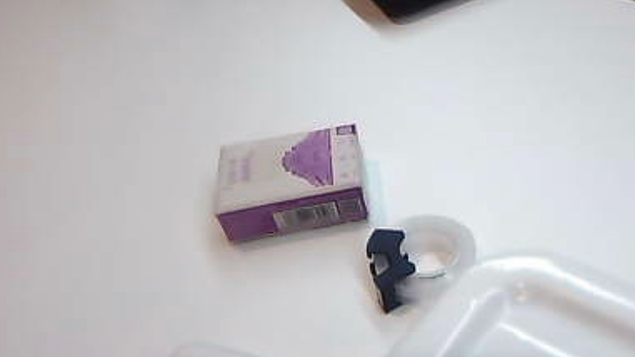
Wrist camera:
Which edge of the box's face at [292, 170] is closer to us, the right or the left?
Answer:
the right edge
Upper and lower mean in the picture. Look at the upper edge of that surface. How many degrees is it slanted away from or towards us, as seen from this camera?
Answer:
away from us by 48 degrees
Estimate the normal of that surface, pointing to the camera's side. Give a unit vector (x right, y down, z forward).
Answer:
[-0.23, -0.72, -0.66]
